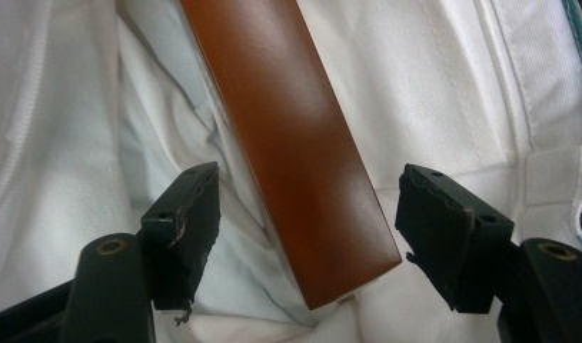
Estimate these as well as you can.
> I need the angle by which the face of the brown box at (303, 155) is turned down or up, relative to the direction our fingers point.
20 deg up
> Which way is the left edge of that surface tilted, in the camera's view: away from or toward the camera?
Toward
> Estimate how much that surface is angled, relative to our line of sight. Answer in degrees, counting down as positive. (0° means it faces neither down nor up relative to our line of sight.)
-5
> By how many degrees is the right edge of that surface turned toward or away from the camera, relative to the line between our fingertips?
7 deg away
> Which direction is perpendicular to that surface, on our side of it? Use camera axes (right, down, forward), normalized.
x=0.16, y=-0.04, z=-0.99
